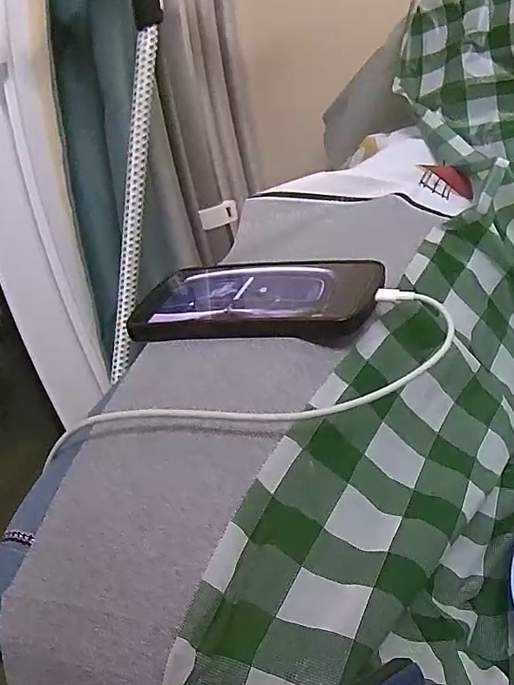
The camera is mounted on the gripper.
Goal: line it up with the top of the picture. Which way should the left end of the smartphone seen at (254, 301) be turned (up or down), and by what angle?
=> Turn it 2 deg up
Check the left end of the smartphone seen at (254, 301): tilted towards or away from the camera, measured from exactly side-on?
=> Away
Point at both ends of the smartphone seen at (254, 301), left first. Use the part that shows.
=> (128, 308) and (383, 300)
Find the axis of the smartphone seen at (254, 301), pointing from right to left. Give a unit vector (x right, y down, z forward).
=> x=-0.92, y=-0.02, z=0.39
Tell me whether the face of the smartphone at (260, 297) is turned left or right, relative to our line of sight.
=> Left
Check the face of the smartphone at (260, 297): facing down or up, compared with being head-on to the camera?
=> Up
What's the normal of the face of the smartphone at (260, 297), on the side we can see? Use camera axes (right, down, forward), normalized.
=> x=-0.21, y=-0.84, z=-0.51
